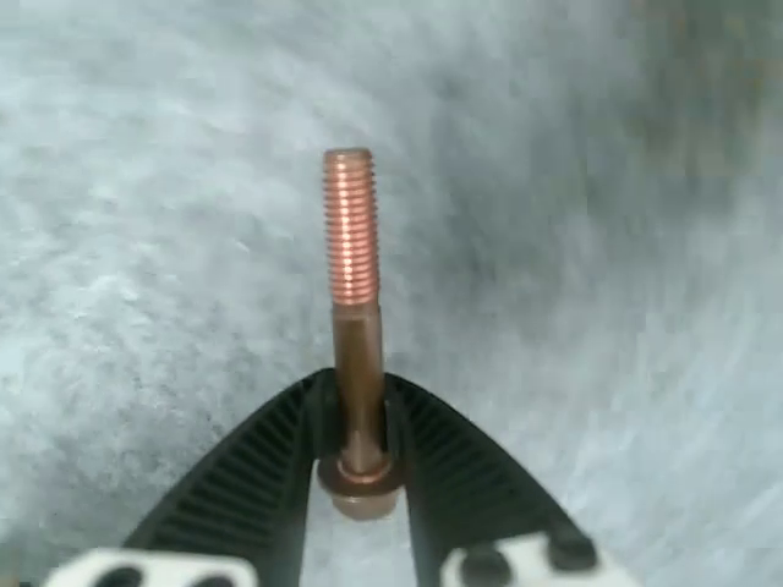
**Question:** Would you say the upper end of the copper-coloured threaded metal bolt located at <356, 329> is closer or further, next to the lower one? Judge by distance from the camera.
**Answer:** Closer

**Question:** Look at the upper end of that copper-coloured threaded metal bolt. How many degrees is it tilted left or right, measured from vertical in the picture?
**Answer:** Left by 3 degrees

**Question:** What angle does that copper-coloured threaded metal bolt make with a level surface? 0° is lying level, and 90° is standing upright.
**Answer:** 3 degrees

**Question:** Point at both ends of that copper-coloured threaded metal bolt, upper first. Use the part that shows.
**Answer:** <346, 148> and <366, 519>

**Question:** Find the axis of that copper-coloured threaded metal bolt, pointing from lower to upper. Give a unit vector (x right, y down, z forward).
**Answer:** [-0.03, -0.93, -0.36]

